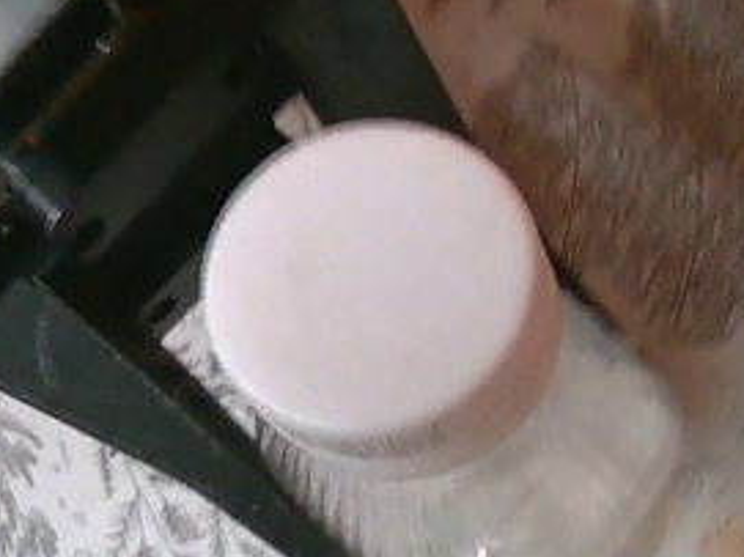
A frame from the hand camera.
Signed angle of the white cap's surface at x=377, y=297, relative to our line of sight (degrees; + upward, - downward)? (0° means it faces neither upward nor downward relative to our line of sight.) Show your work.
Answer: Normal (right, down, forward): [-0.10, -0.28, -0.96]
Result: 15
